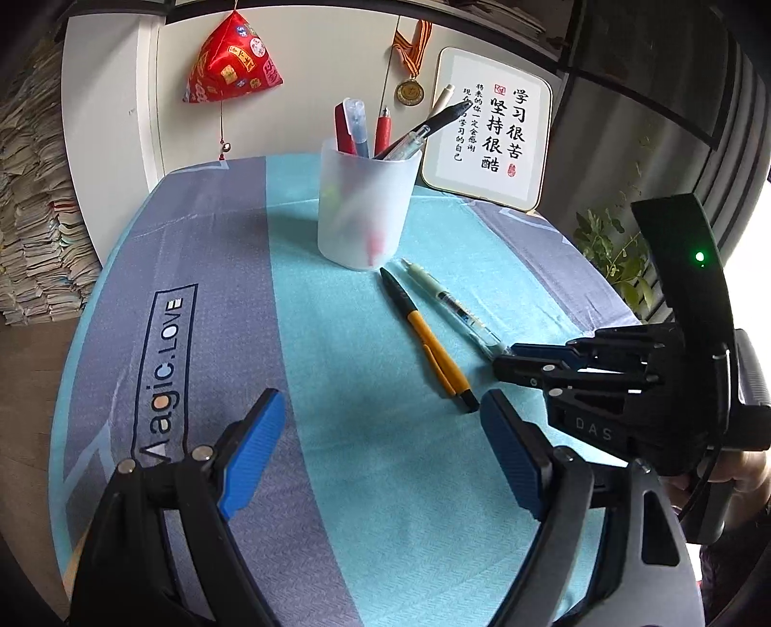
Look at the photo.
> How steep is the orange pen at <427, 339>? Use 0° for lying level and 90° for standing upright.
0 deg.
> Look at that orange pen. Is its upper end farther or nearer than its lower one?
Farther.
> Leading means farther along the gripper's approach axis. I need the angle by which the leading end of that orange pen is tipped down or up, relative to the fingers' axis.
Up by 37 deg.
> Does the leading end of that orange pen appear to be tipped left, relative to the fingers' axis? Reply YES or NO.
YES
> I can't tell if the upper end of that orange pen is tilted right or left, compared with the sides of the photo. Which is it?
Left.
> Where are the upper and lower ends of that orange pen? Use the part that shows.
<381, 268> and <473, 412>
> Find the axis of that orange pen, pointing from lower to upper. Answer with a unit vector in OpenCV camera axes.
[-0.42, -0.72, 0.56]
